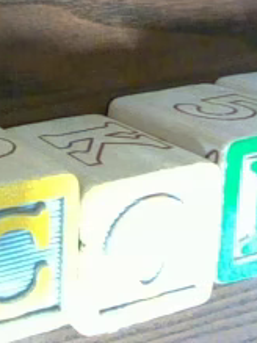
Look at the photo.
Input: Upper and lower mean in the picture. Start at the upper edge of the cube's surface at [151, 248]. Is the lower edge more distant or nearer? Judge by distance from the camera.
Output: more distant
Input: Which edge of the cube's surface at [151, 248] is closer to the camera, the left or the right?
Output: left
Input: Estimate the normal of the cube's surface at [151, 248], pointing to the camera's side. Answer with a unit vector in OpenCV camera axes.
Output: [0.63, 0.34, -0.69]
